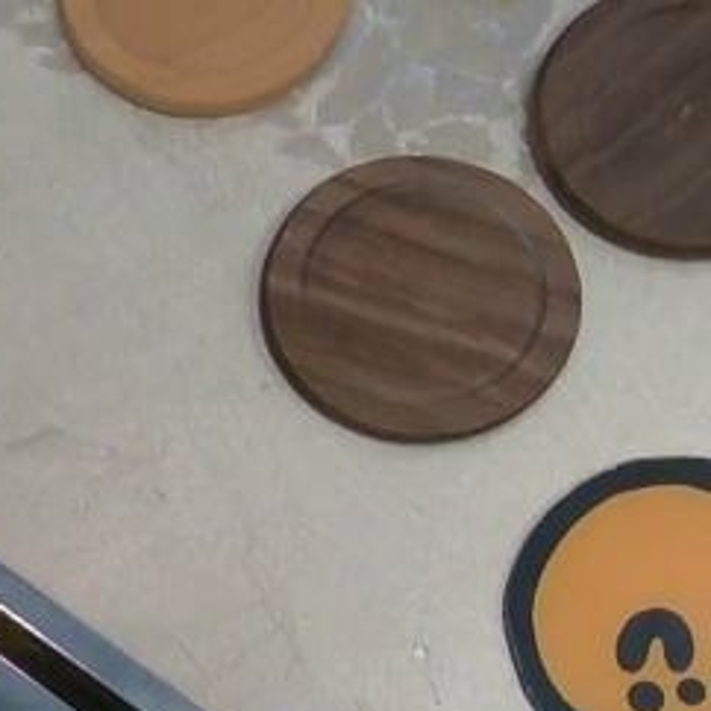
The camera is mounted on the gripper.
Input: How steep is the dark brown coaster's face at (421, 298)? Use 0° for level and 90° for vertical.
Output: 0 deg
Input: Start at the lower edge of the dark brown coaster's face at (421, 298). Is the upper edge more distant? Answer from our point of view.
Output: Yes
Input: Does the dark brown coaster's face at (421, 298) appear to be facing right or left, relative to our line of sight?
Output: Right
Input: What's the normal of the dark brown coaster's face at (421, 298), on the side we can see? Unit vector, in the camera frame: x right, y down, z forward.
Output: x=0.32, y=-0.42, z=-0.85
